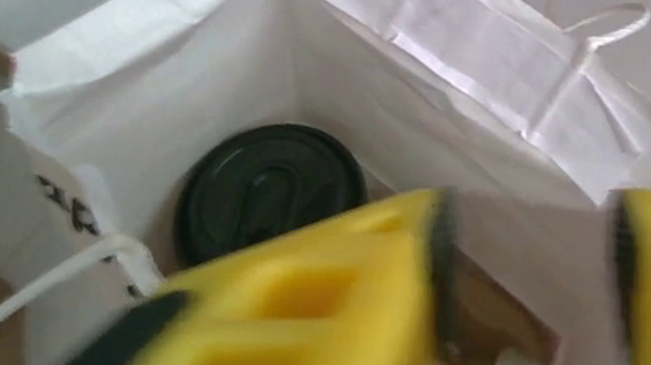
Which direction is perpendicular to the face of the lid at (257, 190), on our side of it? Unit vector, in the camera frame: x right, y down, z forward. [-0.06, -0.30, -0.95]
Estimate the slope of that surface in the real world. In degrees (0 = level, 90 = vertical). 3°
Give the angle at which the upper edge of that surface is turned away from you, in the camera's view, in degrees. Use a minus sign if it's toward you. 18
